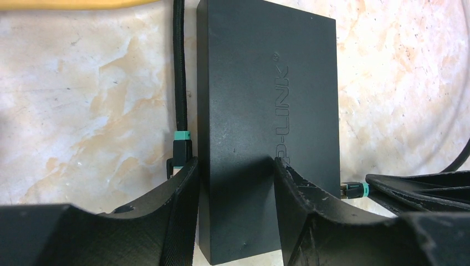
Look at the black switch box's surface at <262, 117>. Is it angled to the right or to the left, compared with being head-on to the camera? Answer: to the right
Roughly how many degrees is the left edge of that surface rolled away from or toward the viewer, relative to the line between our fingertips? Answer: toward the viewer by 24°
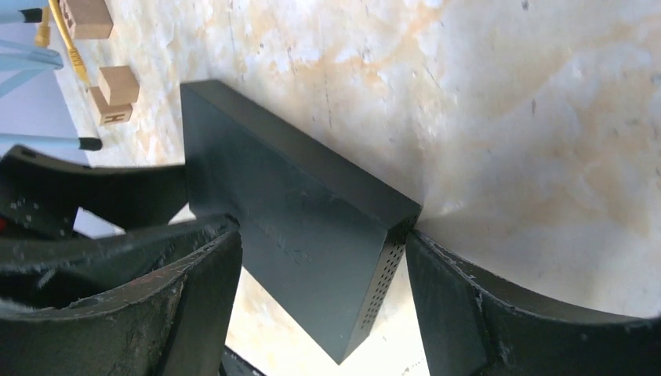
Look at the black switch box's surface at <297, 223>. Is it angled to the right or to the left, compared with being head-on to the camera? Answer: to the left
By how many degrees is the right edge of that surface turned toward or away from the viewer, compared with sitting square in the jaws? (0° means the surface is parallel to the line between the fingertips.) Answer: toward the viewer by 43°
